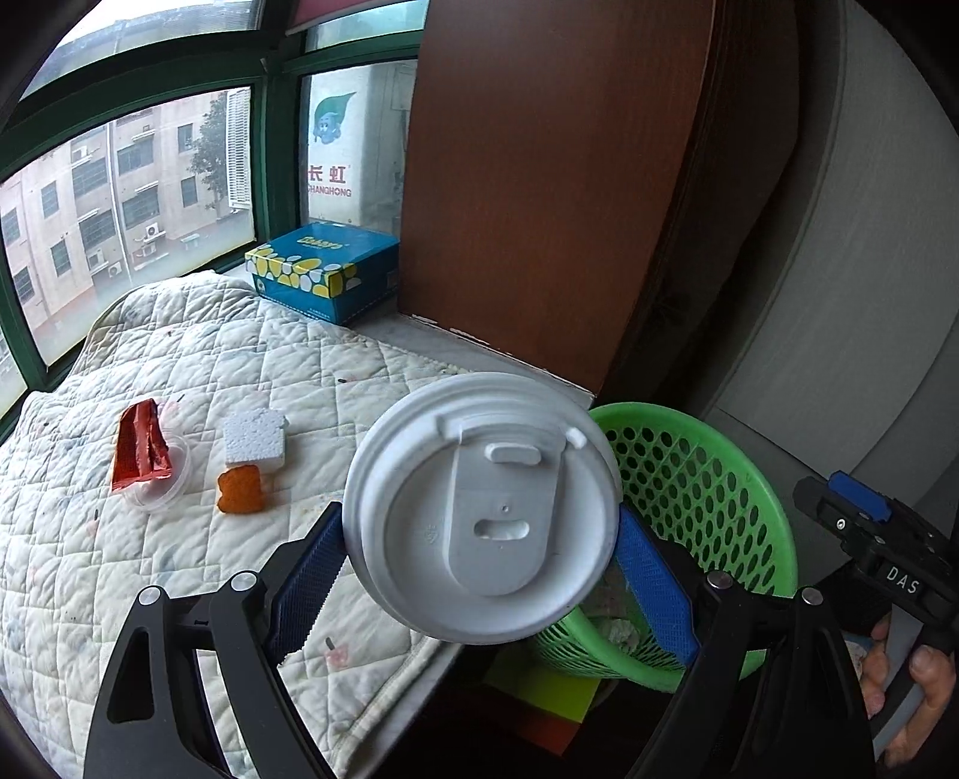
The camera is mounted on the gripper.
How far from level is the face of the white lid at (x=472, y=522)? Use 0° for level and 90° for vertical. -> 49°
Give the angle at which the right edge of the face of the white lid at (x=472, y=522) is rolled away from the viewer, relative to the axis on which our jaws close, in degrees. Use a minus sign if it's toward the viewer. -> 7
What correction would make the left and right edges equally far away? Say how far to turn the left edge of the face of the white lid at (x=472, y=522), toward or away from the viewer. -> Turn it 8° away from the viewer
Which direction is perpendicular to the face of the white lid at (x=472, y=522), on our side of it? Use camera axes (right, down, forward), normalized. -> [0.14, 0.03, -0.99]
